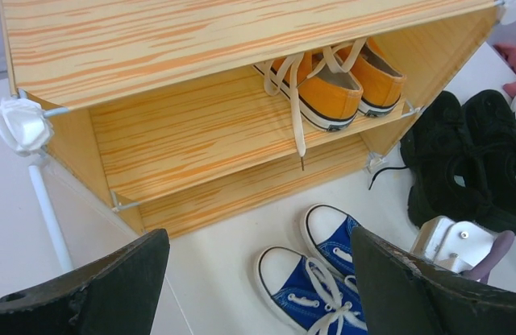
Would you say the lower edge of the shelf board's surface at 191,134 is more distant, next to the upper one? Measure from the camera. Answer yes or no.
no
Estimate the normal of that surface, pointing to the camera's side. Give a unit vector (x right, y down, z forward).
x=0.07, y=-0.47, z=-0.88
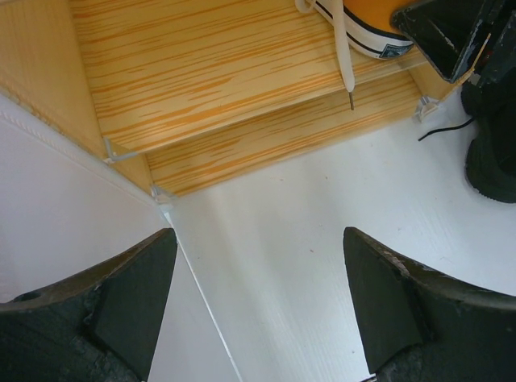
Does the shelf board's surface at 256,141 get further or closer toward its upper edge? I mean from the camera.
further
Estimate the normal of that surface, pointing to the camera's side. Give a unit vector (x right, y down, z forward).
x=0.03, y=-0.18, z=-0.98
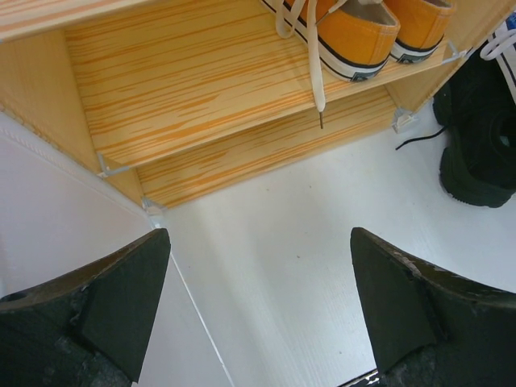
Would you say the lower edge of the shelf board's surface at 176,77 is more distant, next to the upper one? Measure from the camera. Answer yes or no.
no
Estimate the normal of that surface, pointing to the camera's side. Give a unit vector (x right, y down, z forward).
x=0.02, y=-0.29, z=-0.96
